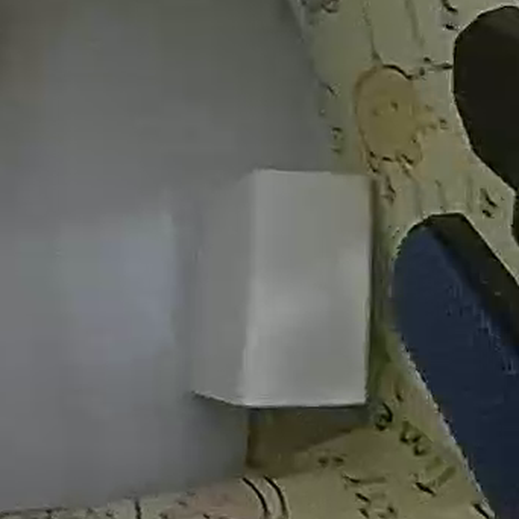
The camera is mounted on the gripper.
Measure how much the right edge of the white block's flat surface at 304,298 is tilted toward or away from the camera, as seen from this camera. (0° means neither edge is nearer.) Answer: 16° away
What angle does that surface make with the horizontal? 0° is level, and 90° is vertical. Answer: 0°
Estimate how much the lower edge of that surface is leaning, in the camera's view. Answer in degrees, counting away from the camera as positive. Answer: 0
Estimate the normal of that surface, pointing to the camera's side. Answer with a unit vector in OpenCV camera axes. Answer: (0.24, -0.03, -0.97)
